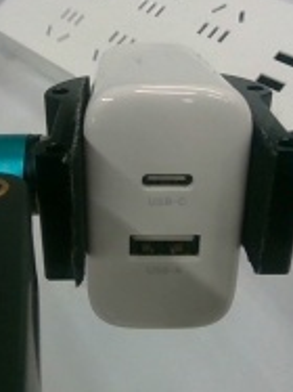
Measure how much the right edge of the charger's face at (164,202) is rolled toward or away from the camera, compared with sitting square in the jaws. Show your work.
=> Normal (right, down, forward): x=0.04, y=0.41, z=-0.91
Line between the fingertips: x=1.00, y=0.00, z=0.07
Result: Toward by 1°.
